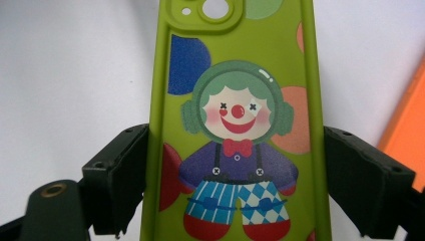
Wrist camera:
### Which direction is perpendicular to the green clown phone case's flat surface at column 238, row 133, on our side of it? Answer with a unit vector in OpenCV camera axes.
x=-0.01, y=-0.22, z=-0.98

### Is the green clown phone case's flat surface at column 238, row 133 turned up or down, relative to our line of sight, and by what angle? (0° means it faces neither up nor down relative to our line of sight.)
up by 9°

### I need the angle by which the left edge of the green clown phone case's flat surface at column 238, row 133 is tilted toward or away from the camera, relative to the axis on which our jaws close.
away from the camera by 1°

